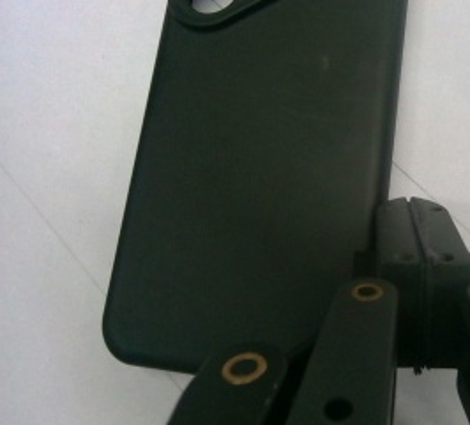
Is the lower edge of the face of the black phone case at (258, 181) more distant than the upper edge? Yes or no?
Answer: No
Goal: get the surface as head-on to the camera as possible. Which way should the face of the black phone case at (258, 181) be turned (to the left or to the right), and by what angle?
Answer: Turn it 23 degrees right
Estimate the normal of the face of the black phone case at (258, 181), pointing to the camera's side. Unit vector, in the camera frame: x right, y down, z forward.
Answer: [-0.44, -0.13, -0.89]
